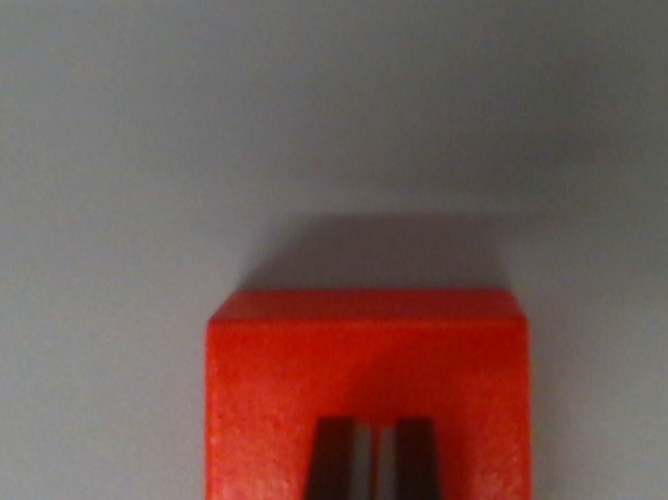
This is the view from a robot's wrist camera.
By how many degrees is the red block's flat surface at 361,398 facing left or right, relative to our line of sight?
left by 2°
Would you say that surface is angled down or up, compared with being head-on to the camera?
down
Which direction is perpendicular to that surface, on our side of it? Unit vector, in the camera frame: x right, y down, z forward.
[-0.06, 0.15, -0.99]
